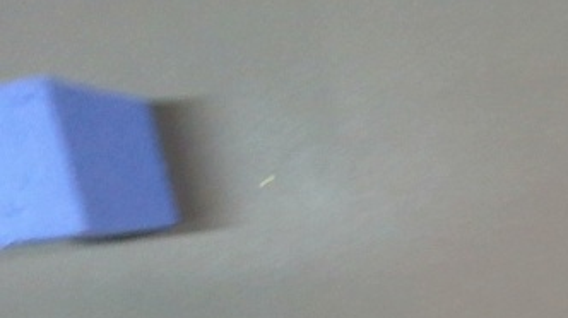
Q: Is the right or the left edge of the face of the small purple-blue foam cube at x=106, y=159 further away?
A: The right edge
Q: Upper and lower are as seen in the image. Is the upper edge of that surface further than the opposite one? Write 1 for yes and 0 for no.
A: 1
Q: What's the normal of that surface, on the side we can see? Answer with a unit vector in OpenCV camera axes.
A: [0.89, -0.19, -0.42]
